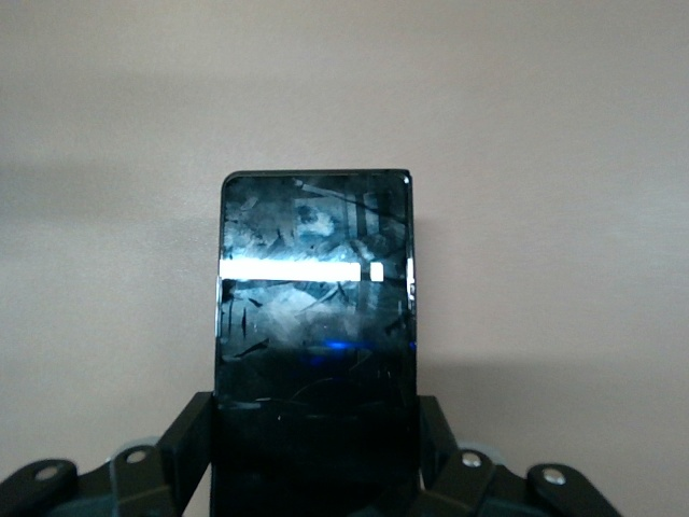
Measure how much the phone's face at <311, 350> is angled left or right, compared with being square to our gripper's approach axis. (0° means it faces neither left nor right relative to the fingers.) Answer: Left by 2 degrees.
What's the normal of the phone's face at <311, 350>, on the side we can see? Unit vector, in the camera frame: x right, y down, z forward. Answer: x=-0.04, y=-0.12, z=-0.99
